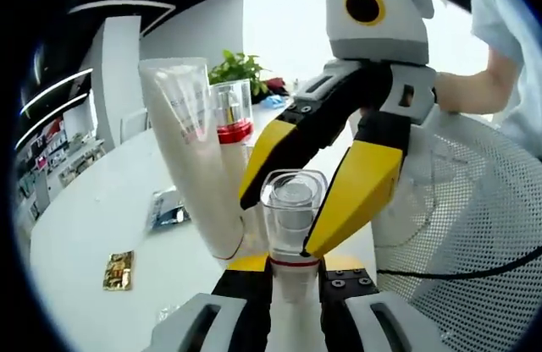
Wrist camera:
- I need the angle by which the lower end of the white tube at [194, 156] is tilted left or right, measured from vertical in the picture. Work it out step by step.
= Ends: lower [236, 257]; upper [172, 50]
Result: right by 17 degrees
